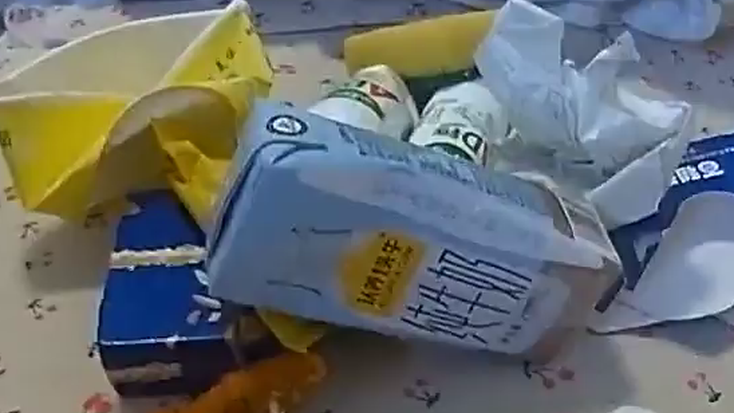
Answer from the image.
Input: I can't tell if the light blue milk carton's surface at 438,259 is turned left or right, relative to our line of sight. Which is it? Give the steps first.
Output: Normal (right, down, forward): [0.12, 0.50, -0.86]
Result: right
